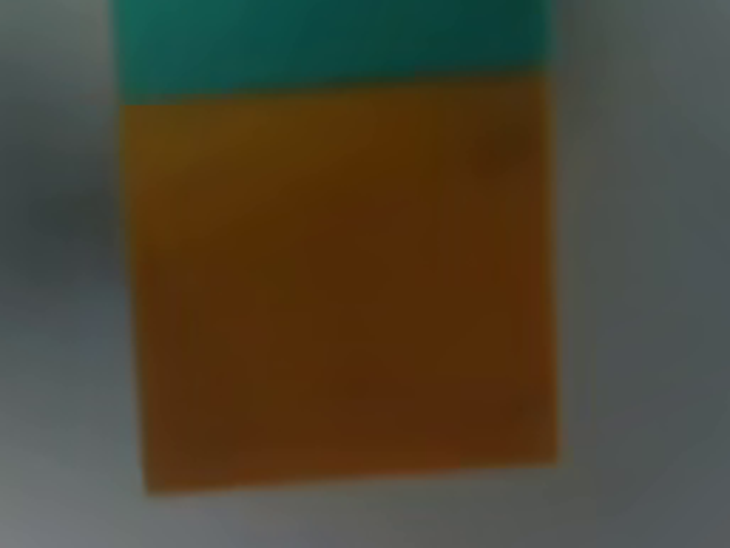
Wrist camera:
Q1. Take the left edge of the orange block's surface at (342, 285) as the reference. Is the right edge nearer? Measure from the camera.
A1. Nope

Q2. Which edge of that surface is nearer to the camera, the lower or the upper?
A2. The upper edge

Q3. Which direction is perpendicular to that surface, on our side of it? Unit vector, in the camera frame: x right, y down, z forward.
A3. [0.17, 0.45, -0.88]

